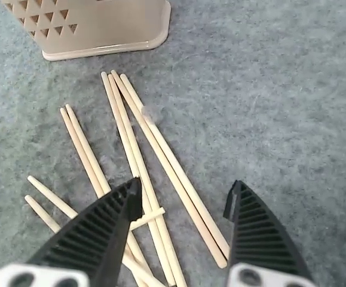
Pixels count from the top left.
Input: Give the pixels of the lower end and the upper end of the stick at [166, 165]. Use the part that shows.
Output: [224, 267] and [112, 71]
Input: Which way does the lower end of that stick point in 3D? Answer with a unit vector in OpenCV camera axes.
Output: x=0.46, y=0.74, z=-0.50
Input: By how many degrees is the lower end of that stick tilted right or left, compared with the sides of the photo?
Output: Right by 30 degrees
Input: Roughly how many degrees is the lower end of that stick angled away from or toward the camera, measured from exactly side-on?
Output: Toward the camera by 31 degrees
